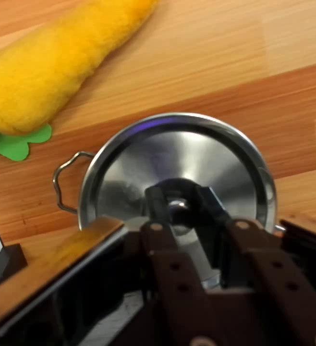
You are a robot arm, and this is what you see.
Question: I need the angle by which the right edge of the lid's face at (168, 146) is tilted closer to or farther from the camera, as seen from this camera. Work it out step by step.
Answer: Normal (right, down, forward): x=0.09, y=0.22, z=-0.97
Result: 7 degrees farther from the camera

